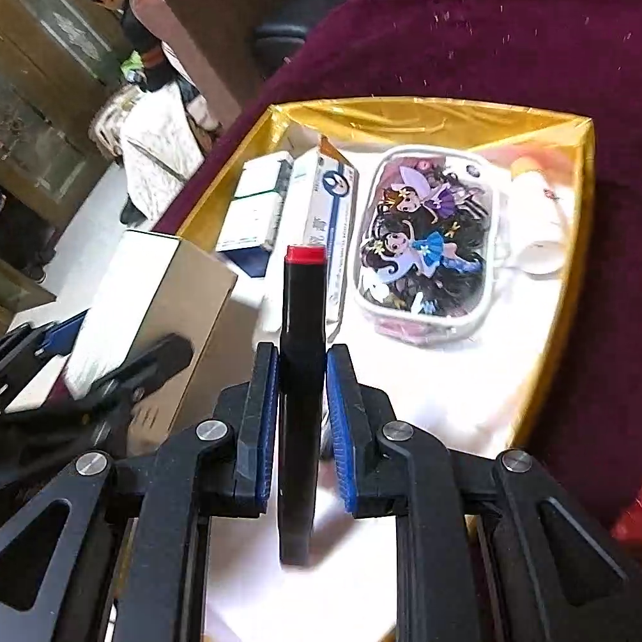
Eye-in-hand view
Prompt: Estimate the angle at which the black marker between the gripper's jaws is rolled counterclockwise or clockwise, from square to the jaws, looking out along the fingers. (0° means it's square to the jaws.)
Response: Clockwise by 1 degree

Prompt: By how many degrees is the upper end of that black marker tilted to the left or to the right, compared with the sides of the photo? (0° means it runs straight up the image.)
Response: To the right by 2 degrees

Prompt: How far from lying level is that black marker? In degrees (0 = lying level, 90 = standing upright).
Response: 33 degrees

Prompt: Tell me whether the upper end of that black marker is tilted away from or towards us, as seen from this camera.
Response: Towards us

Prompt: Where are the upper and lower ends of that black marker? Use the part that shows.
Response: (304, 245) and (294, 568)

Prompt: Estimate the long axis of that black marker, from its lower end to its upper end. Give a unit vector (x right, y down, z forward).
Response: [0.03, -0.97, -0.23]

